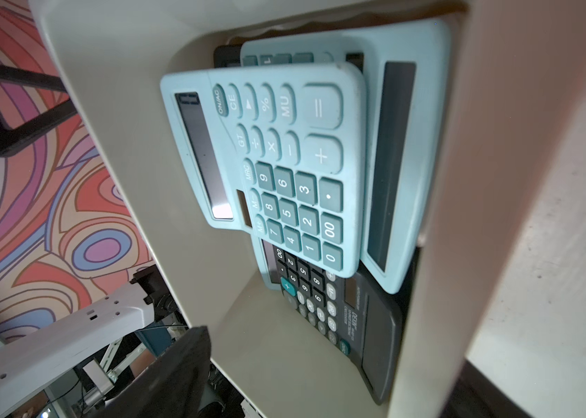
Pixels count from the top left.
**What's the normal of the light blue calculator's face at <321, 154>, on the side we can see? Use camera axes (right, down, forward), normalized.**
[-0.58, 0.46, -0.67]

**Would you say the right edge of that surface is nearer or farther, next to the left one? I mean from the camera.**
Nearer.

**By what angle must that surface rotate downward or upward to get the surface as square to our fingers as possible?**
Turn it 6° upward.

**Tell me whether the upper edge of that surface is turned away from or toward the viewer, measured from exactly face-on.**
Toward the viewer.

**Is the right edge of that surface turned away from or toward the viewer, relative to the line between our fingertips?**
Toward the viewer.

